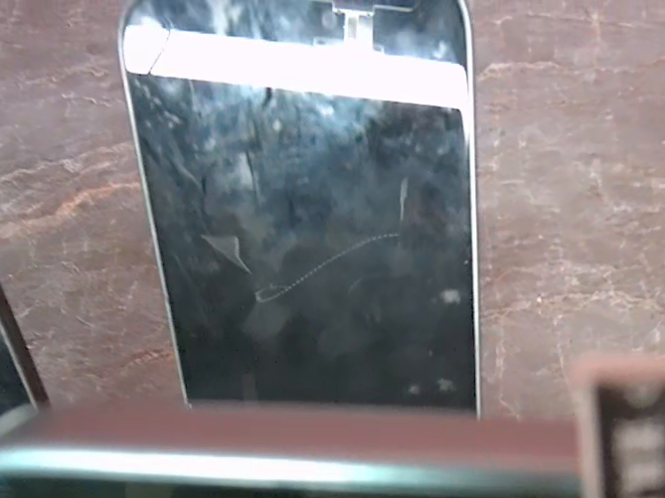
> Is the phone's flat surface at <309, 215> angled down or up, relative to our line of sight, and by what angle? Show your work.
Normal (right, down, forward): x=-0.14, y=0.00, z=-0.99
Result: Up by 2 degrees
